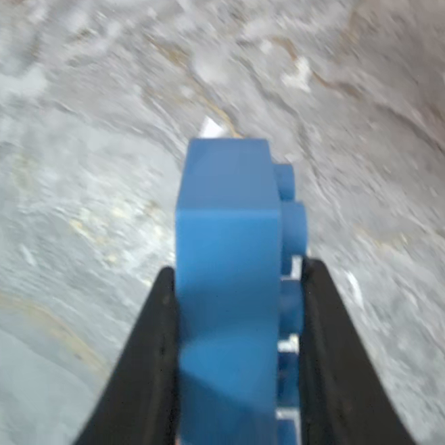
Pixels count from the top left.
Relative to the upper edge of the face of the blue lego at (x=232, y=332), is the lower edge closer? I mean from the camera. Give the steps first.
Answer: Normal (right, down, forward): [-0.04, 0.38, -0.92]
Result: No.
